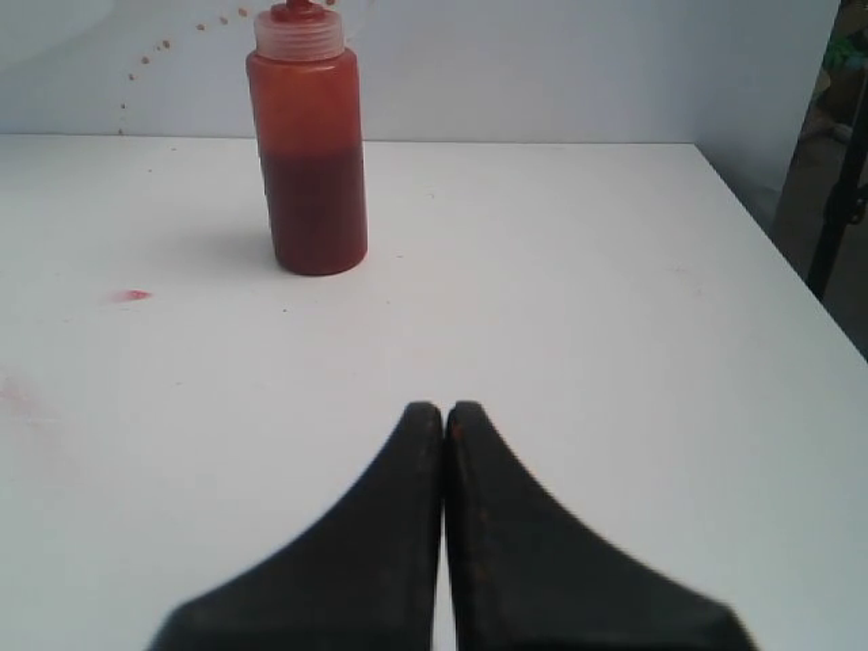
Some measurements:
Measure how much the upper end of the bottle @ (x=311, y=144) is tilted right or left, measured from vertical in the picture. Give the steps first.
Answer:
Ends: upper (x=294, y=0); lower (x=326, y=274)
Result: Left by 7°
